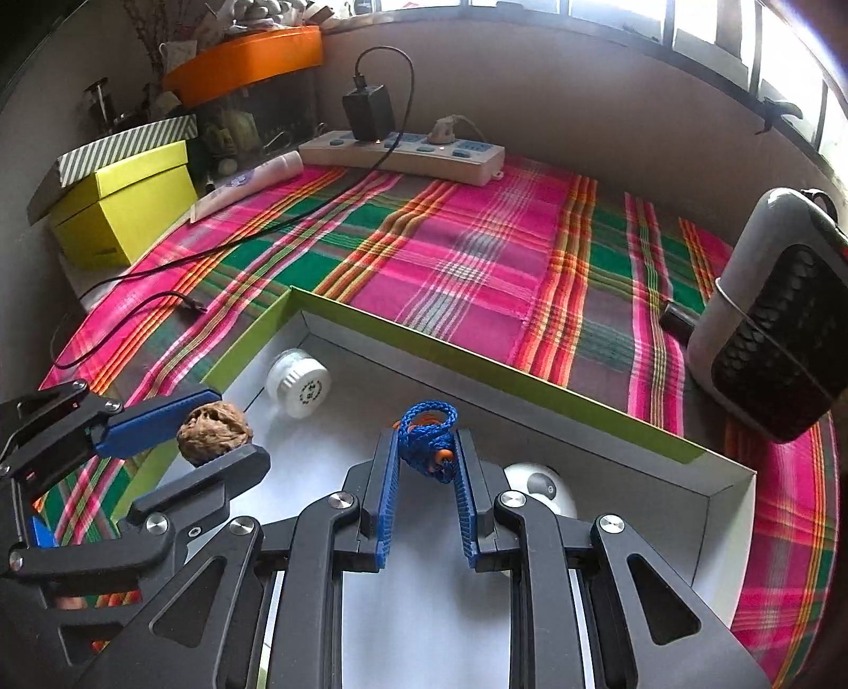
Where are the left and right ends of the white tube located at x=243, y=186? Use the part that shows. x=187, y=218 and x=301, y=159
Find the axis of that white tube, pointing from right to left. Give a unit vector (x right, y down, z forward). (-0.83, 0.48, -0.28)
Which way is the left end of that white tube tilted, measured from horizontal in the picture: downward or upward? Down.
